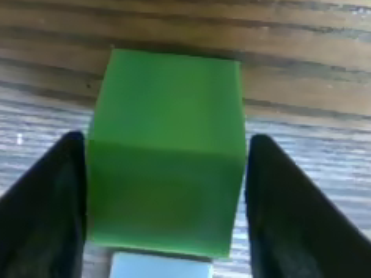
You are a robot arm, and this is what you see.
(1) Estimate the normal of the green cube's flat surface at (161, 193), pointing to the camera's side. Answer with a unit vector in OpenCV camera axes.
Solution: (-0.05, 0.57, -0.82)
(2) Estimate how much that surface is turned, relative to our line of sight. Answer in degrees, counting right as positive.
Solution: -7
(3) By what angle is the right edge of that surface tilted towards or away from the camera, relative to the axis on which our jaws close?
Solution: Towards the camera by 4°
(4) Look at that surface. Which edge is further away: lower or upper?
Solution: The lower edge
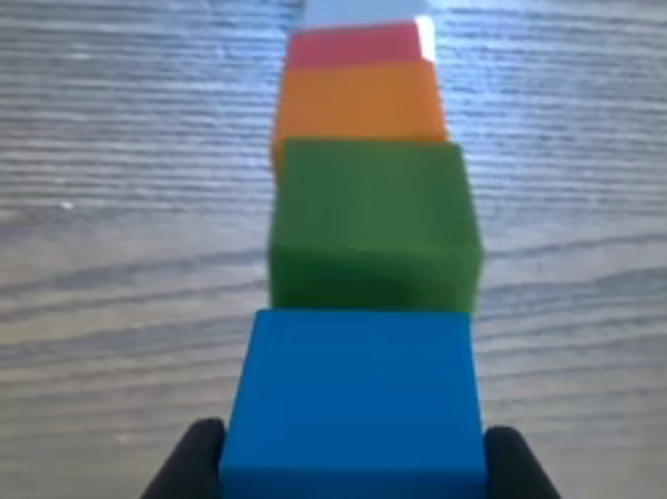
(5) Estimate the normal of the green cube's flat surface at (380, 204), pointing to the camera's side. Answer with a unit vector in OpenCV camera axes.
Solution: (0.02, -0.70, -0.72)
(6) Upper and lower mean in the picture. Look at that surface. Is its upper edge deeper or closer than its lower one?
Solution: Deeper
